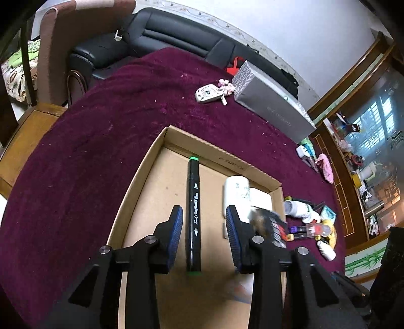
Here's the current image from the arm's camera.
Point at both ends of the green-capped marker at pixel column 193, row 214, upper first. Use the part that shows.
column 194, row 156 and column 192, row 272

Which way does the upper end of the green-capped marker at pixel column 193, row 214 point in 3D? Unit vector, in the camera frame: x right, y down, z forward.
[-0.01, -0.82, 0.57]

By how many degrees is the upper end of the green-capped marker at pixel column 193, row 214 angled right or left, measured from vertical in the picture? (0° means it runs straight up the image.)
right by 1 deg

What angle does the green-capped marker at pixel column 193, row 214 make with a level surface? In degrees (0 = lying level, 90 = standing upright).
1 deg

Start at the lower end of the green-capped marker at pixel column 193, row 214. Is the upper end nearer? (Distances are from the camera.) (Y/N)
N

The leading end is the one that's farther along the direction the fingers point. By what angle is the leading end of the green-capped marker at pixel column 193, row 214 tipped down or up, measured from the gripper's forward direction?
up by 42 deg

